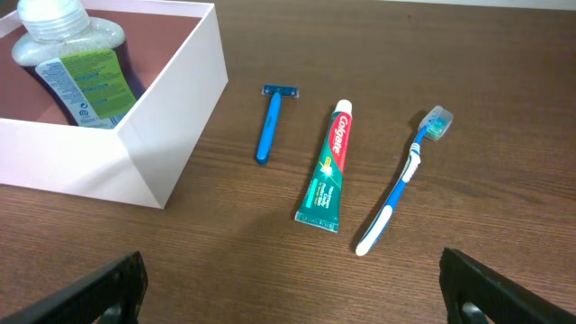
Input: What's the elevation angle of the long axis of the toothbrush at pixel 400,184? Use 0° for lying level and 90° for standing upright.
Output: 0 degrees
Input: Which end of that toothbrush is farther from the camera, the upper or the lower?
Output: the upper end
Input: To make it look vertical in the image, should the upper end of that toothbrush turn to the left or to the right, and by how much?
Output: turn it 28 degrees to the left
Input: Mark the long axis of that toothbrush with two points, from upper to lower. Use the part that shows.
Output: 441,106 and 361,257
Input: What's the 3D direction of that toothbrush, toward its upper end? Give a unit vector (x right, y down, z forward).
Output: x=0.56, y=-0.64, z=0.53
